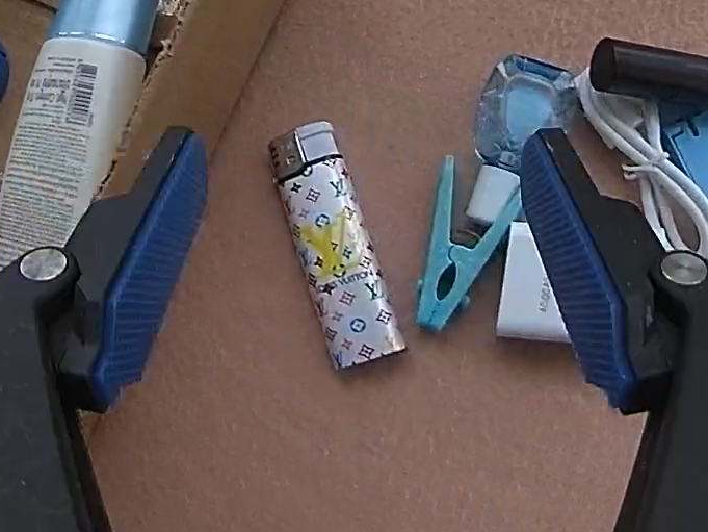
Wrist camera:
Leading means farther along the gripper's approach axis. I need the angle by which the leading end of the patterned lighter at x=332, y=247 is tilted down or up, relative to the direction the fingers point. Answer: 38 degrees up
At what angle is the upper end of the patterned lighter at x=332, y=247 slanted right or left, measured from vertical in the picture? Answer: 17 degrees left
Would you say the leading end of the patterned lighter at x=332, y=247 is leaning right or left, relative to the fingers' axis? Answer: Left
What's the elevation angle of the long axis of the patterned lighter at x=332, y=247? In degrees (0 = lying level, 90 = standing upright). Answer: 0 degrees
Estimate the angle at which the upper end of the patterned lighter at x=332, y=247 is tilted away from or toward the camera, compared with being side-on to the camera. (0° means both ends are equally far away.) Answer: 13 degrees away
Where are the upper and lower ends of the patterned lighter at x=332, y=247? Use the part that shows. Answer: x=297, y=127 and x=370, y=364
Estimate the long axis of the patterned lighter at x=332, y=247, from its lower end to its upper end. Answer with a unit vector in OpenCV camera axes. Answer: (-0.29, -0.94, 0.18)
